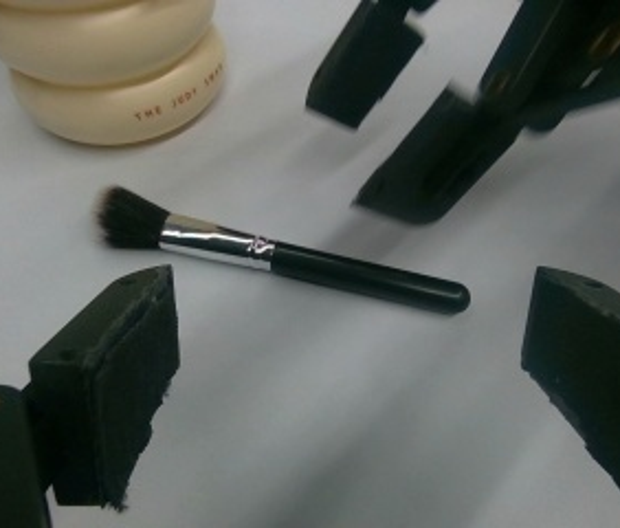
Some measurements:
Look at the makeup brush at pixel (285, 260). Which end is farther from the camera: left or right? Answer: Left
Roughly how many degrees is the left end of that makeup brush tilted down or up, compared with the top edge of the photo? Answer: 13 deg up
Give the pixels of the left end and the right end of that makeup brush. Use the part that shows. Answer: (96, 216) and (468, 302)
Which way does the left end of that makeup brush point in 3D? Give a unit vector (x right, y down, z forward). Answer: (-0.96, -0.22, 0.14)
